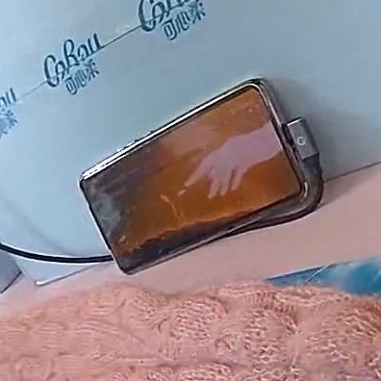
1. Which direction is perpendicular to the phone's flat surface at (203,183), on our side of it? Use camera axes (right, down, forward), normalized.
x=-0.52, y=0.29, z=-0.80
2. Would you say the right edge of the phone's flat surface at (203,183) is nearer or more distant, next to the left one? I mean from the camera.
Nearer.
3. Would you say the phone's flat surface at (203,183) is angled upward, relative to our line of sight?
No.
